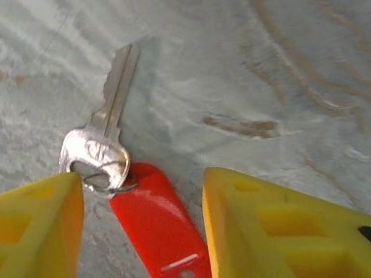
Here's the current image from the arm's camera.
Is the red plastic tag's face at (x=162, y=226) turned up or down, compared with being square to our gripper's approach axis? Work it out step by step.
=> Normal (right, down, forward): x=0.01, y=0.31, z=-0.95
Fingers: x=-0.10, y=-0.63, z=0.77
Result: up
